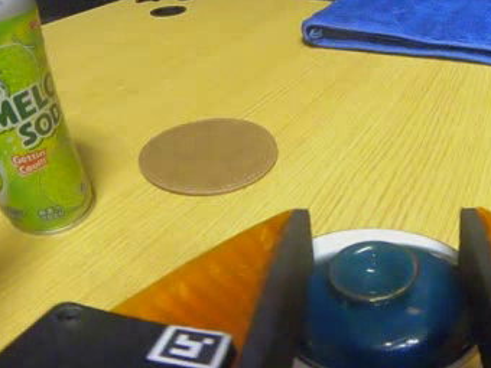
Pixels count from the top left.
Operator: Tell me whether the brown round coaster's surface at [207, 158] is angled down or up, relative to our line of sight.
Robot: Up.
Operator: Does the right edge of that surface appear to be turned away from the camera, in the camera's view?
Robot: No.
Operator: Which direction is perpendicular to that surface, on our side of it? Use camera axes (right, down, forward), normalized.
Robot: [-0.12, -0.77, -0.62]
